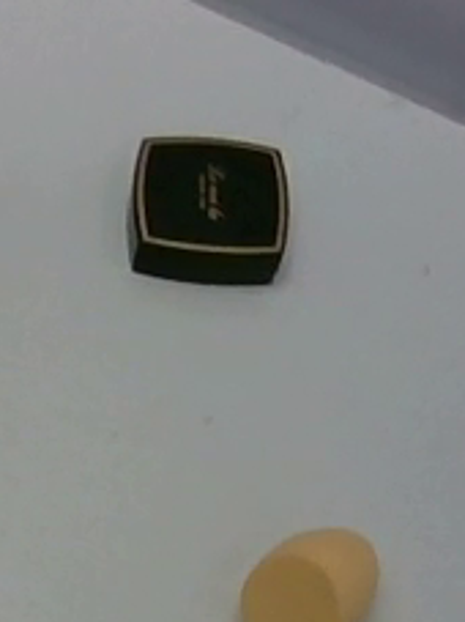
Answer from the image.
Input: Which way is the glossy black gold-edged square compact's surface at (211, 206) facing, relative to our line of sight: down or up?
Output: up
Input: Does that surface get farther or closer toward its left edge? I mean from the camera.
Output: closer
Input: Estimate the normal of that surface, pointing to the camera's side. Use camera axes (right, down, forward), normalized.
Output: (0.22, -0.62, -0.75)
